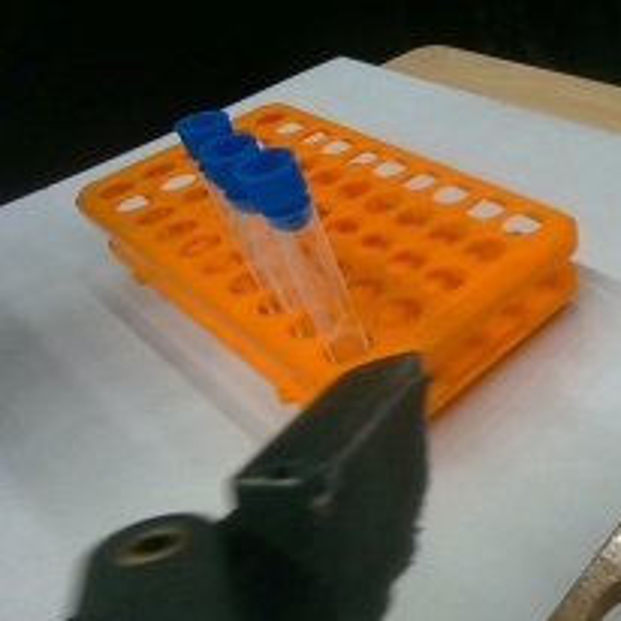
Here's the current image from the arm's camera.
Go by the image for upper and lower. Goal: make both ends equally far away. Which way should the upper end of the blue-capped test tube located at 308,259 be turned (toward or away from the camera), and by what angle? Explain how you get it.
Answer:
Ends: upper 262,149; lower 350,360
Axis, lower to upper (right, down, forward): [-0.28, -0.70, -0.65]
Result: turn it 38° away from the camera
